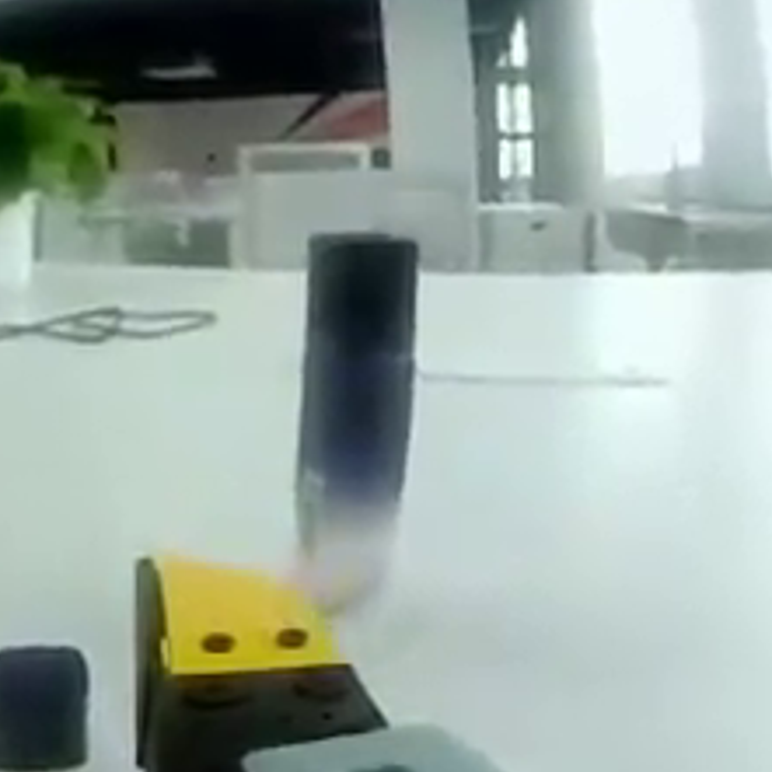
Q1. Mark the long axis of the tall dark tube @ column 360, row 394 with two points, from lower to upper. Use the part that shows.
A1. column 344, row 552 and column 365, row 235

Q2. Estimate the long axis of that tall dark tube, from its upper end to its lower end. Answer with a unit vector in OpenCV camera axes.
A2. x=-0.04, y=0.97, z=0.23

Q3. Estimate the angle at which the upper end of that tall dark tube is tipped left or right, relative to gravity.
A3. 1 deg left

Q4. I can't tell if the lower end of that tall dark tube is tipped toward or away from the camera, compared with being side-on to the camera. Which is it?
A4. away

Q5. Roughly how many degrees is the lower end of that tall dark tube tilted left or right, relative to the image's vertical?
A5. 4 deg left

